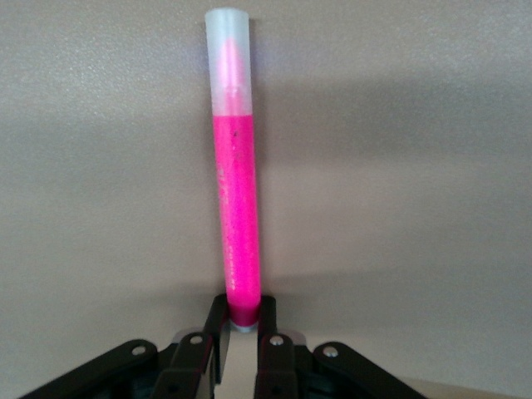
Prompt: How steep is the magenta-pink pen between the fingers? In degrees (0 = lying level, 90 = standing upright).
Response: 1°.

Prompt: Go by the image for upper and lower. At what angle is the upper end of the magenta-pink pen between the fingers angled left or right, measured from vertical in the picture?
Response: 3° left.

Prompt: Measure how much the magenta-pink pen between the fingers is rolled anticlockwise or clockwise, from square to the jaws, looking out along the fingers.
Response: 1° anticlockwise.

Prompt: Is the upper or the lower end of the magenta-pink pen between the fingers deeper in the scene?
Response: Lower.

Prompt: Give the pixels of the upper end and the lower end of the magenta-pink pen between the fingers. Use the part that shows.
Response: <227, 8> and <245, 330>

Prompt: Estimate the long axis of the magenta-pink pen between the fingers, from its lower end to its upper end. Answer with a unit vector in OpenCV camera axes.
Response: [-0.03, -0.96, -0.29]

